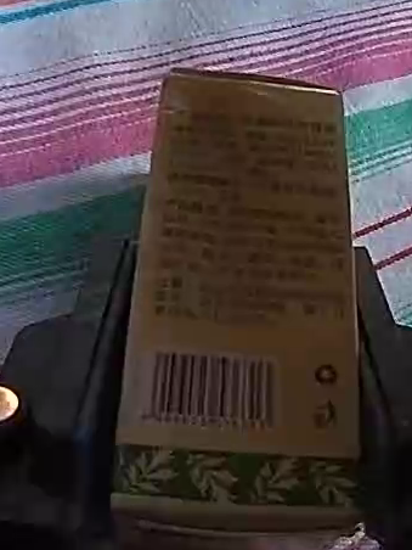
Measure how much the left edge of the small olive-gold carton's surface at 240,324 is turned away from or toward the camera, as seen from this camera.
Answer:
4 degrees toward
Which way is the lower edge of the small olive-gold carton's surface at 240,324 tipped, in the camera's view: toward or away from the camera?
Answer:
toward
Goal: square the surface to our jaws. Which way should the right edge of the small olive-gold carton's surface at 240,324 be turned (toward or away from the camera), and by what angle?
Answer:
turn it 1 degree toward the camera
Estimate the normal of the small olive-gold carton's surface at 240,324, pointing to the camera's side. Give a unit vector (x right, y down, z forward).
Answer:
(0.02, -0.45, -0.89)
